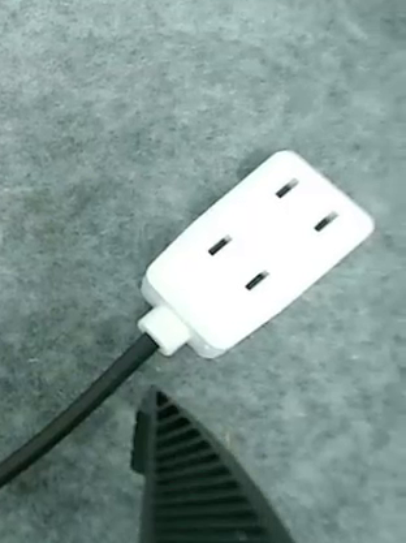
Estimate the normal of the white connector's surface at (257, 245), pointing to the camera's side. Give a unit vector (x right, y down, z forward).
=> [0.13, -0.30, -0.94]
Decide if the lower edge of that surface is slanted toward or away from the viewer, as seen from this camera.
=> toward
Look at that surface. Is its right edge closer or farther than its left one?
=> farther
